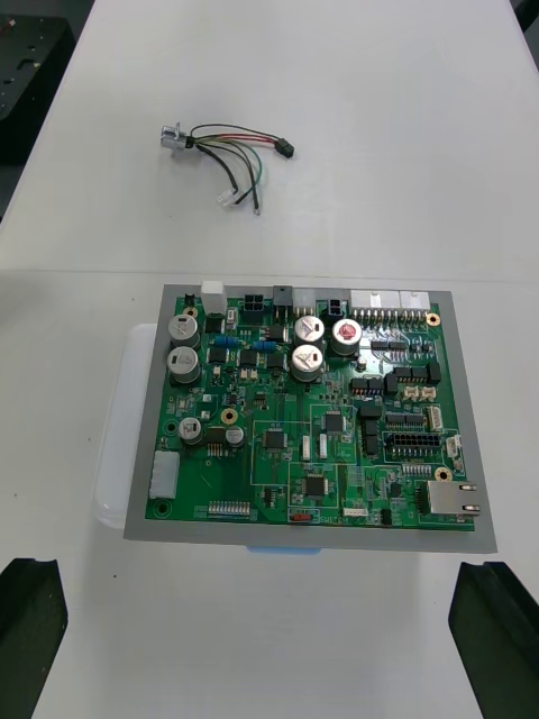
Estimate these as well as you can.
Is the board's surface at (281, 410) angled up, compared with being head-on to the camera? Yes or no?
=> yes
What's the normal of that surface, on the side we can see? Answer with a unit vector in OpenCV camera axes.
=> [-0.02, -0.42, -0.91]
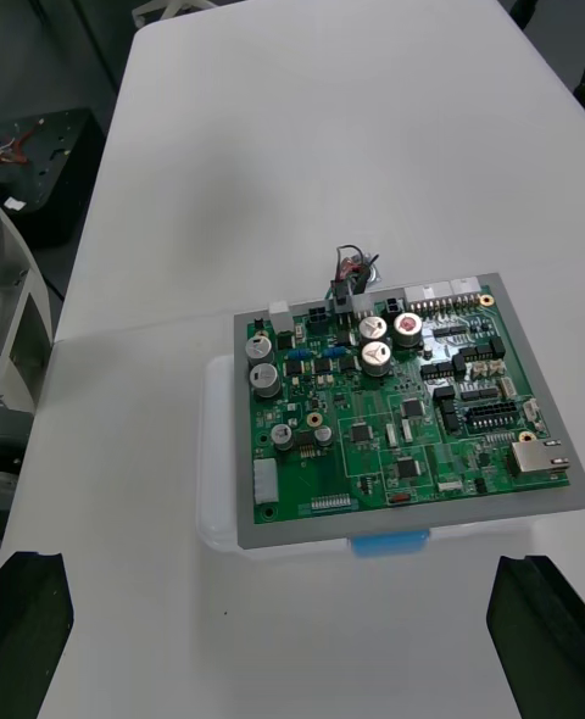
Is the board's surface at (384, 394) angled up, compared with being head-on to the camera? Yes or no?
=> yes
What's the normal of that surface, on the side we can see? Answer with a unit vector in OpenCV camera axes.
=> [-0.17, -0.49, -0.86]
